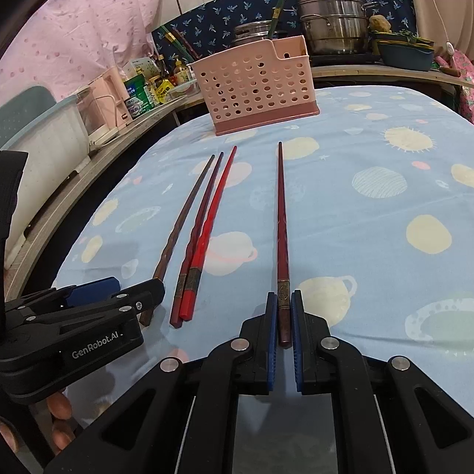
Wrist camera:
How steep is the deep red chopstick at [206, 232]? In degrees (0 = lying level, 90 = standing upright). 0°
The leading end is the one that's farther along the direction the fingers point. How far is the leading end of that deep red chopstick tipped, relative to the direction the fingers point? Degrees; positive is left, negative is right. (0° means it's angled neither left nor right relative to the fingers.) 1
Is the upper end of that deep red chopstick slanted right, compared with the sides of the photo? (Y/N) Y
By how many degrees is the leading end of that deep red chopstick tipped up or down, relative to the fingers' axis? 34° up
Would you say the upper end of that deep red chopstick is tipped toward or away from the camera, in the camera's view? Away
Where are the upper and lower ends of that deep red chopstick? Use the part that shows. [235, 146] and [184, 320]
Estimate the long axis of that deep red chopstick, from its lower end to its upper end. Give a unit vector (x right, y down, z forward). [0.12, -0.73, 0.67]
